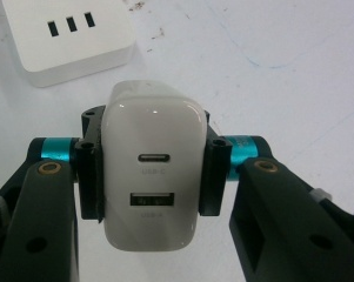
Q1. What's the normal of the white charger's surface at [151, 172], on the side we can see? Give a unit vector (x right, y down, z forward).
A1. (0.18, 0.29, -0.94)

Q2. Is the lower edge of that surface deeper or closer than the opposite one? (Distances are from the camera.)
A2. deeper

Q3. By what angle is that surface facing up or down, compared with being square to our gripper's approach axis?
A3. 1° up

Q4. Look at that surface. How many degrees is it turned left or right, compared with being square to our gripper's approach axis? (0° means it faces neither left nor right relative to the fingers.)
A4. 2° left

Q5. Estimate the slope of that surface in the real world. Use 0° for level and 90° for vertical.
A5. 28°

